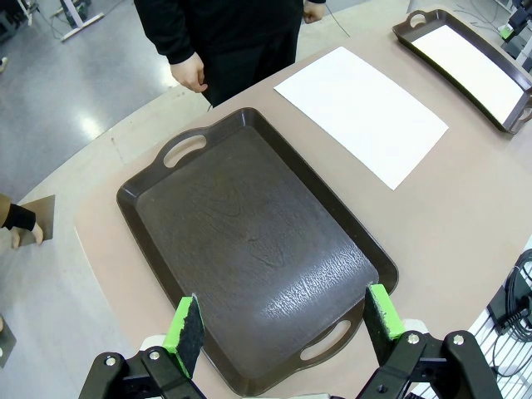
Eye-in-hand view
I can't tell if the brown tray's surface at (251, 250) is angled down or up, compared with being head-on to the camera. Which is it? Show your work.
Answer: Normal (right, down, forward): (-0.04, -0.38, -0.93)
Result: Up.
